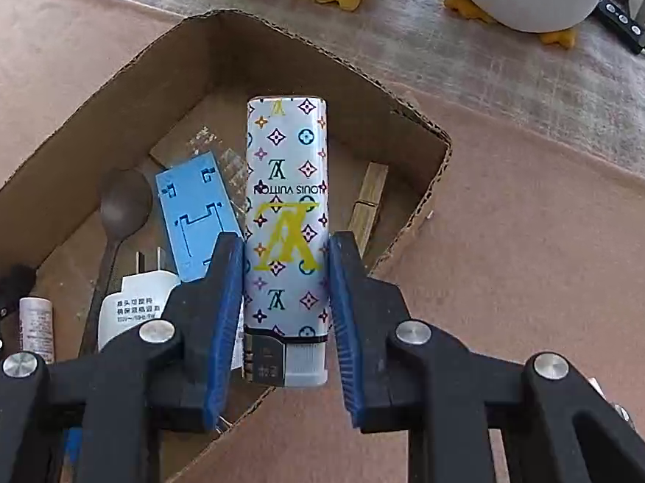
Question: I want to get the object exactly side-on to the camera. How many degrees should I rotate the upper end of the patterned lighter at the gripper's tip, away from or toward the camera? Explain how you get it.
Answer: Ends: upper (291, 96); lower (281, 385)
Axis, lower to upper (right, down, forward): [0.02, -0.99, 0.11]
Result: Turn it 7 degrees toward the camera.

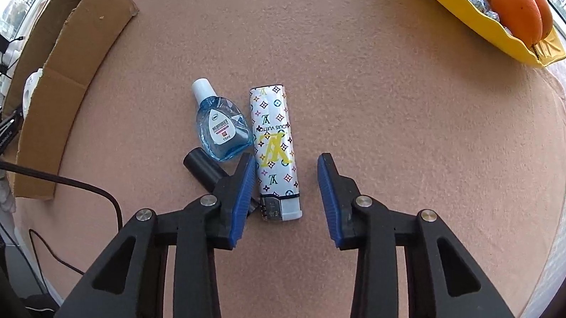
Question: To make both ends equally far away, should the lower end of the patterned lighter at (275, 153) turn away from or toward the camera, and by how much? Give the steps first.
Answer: Ends: lower (282, 221); upper (269, 85)
Axis, upper to lower (right, down, forward): [0.10, 0.99, -0.05]
Result: Turn it 5 degrees away from the camera.

